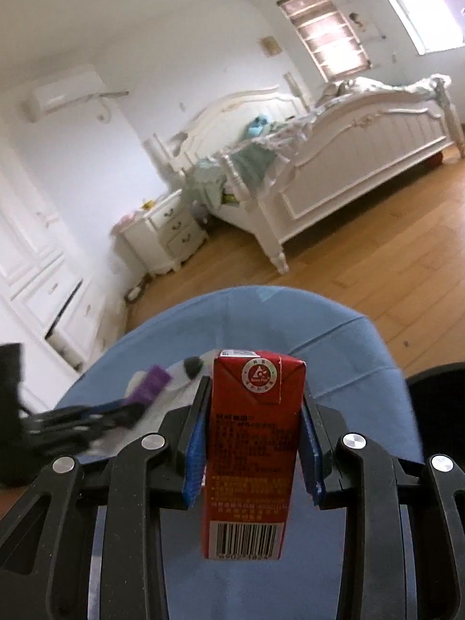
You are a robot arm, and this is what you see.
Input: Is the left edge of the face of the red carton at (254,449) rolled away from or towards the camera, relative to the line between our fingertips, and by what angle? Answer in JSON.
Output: {"direction": "towards", "degrees": 1}
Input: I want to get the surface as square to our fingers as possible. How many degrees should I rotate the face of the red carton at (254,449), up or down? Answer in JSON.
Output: {"turn": "down", "degrees": 21}
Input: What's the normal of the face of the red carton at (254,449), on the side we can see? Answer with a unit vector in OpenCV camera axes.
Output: [-0.03, -0.13, -0.99]
